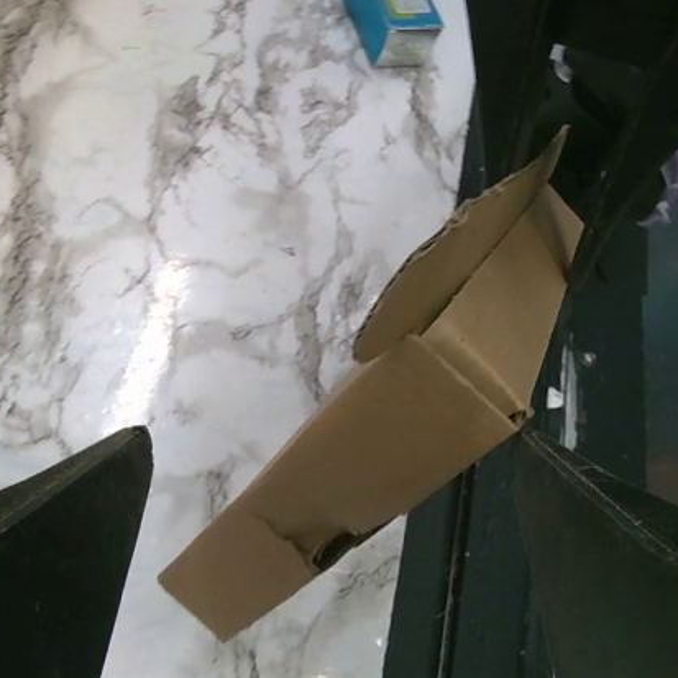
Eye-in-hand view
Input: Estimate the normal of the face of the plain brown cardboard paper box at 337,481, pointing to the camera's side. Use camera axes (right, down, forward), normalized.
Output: x=-0.31, y=0.43, z=-0.85
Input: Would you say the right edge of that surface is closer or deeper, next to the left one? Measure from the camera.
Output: Closer.
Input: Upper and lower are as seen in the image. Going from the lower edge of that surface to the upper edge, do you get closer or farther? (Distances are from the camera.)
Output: Closer.
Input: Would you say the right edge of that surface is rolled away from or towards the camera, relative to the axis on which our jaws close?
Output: Towards.
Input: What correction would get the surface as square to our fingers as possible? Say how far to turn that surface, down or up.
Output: Turn it 21° down.
